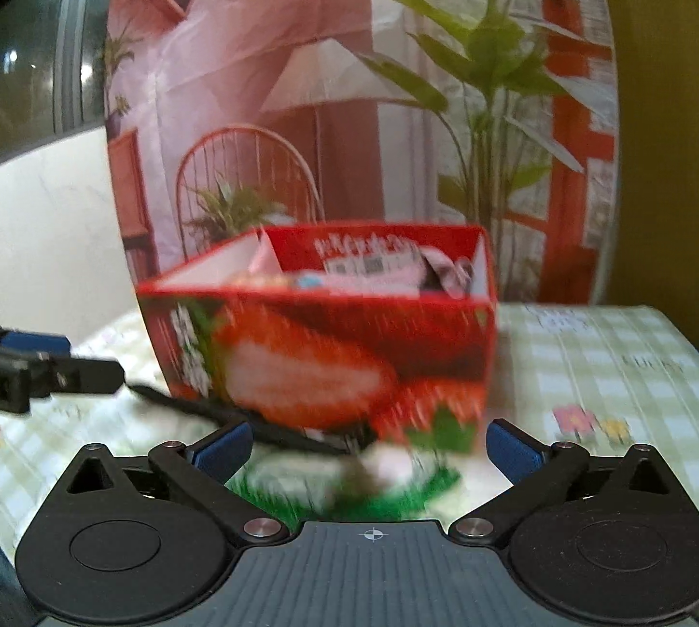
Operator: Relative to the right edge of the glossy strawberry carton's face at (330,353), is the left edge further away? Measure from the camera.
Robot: Yes.
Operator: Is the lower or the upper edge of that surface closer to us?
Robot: Upper.
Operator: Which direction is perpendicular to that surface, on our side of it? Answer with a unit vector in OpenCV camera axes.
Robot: [-0.33, 0.42, -0.85]
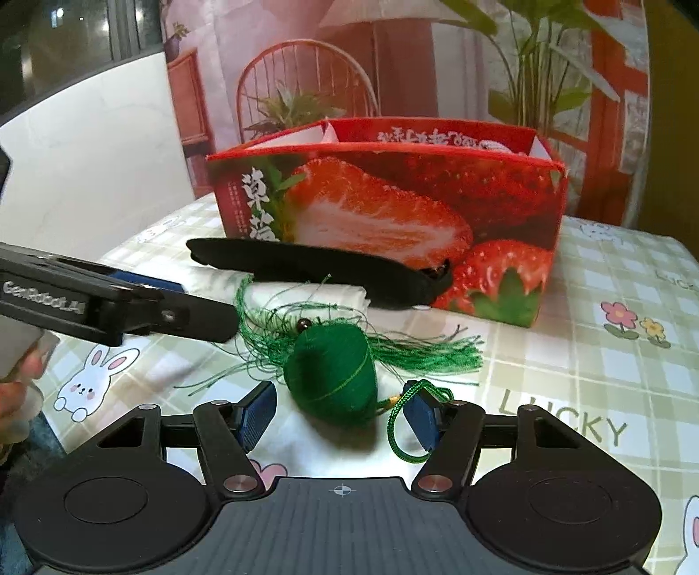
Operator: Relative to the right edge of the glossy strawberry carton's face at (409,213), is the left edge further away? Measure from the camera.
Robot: Yes.
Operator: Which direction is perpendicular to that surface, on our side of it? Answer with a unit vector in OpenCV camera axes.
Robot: [-0.44, 0.53, -0.72]
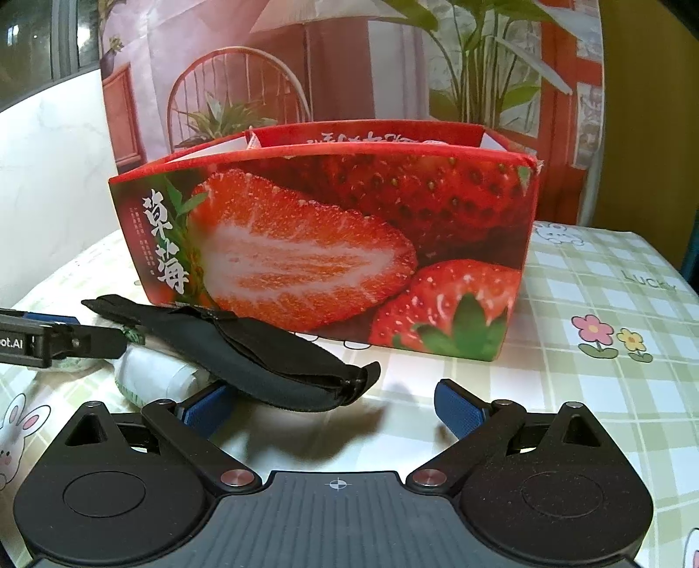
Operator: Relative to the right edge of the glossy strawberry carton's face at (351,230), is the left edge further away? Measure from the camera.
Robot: Yes.
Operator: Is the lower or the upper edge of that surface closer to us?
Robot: Upper.
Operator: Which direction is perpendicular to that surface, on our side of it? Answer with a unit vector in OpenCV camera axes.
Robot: [-0.29, 0.52, -0.81]
